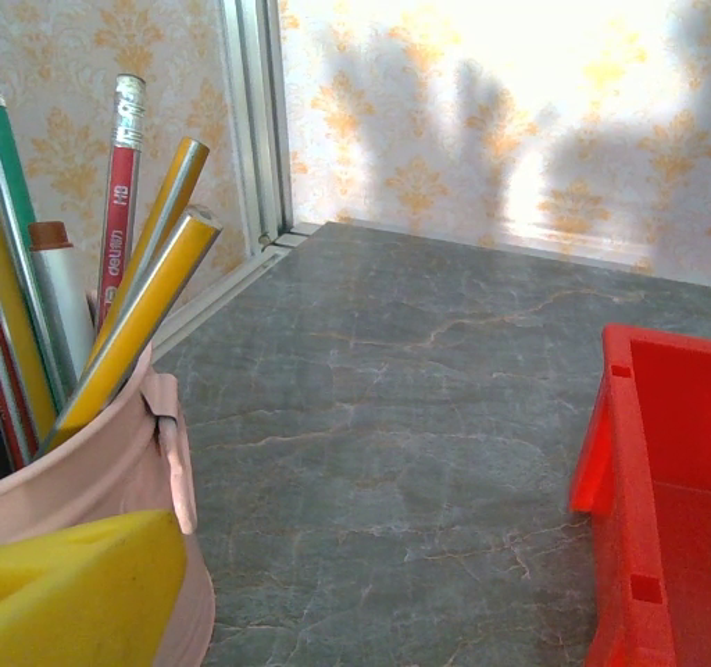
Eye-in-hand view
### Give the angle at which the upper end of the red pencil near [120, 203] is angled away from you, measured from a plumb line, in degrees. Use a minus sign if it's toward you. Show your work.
Ends: upper [134, 75]; lower [107, 323]
Axis, lower to upper (right, down, forward): (0.14, -0.99, -0.09)
Up: (-0.02, -0.84, -0.54)
Result: 22

